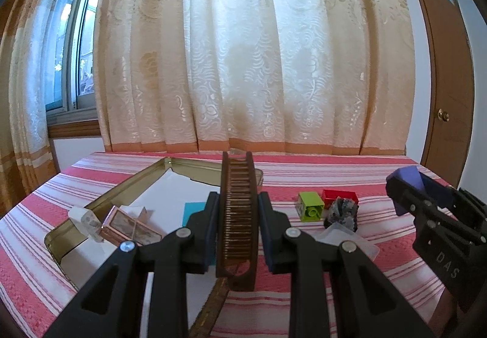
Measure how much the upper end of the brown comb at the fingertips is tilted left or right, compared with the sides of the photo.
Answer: right by 1°
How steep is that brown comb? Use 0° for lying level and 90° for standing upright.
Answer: 27°
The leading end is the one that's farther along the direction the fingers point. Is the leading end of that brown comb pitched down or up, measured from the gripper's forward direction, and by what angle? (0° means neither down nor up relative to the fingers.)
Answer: up by 32°
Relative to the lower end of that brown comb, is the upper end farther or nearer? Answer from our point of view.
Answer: farther
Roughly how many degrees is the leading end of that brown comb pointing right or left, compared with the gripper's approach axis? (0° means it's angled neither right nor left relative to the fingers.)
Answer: right by 1°
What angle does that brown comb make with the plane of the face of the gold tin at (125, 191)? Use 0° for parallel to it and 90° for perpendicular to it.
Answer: 13°
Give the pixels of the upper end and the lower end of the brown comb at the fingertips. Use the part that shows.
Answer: (239, 152) and (237, 291)
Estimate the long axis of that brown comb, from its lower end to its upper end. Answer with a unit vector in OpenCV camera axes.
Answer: x=0.00, y=-0.79, z=0.61
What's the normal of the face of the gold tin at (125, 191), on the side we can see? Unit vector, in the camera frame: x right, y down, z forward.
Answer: x=0.97, y=0.10, z=-0.23
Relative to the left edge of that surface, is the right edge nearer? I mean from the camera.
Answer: nope
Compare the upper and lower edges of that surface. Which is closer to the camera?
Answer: upper
